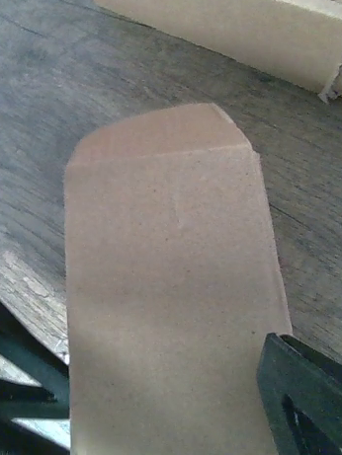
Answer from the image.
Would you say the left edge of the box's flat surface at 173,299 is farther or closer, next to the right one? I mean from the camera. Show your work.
Normal (right, down, forward): [-0.19, -0.22, -0.96]
Result: farther
